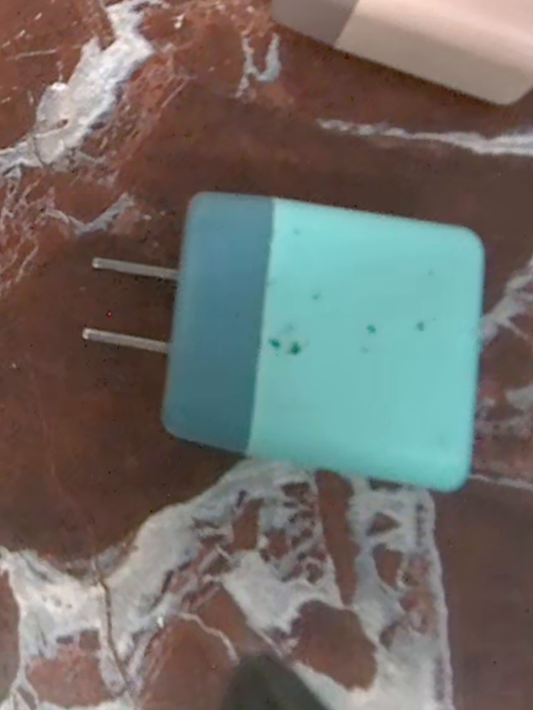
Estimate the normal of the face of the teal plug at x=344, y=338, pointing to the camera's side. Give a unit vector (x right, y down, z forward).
(0.16, -0.07, -0.98)
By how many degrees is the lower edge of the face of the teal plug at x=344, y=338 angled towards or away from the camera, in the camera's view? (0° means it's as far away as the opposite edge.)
6 deg towards.
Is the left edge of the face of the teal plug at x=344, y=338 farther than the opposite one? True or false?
False.
